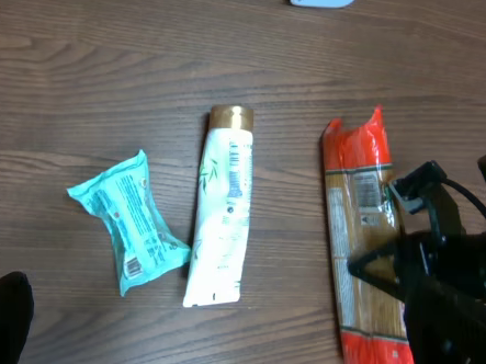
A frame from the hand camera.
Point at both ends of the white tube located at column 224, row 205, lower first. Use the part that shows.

column 212, row 310 and column 235, row 106

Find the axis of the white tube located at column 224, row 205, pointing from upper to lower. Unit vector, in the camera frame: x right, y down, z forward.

(-0.11, 0.99, 0.00)

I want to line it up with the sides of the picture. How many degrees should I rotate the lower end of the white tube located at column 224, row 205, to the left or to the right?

Turn it right by 7°.

